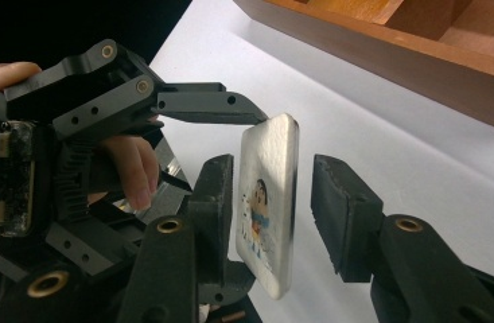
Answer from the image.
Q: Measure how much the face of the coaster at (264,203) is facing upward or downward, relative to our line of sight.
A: up by 3 deg
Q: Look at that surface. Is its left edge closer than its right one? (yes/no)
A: no
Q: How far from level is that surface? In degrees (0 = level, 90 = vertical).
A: 29 deg
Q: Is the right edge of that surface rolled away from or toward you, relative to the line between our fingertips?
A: toward
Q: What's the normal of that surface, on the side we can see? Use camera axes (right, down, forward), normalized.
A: x=-0.94, y=-0.07, z=-0.34
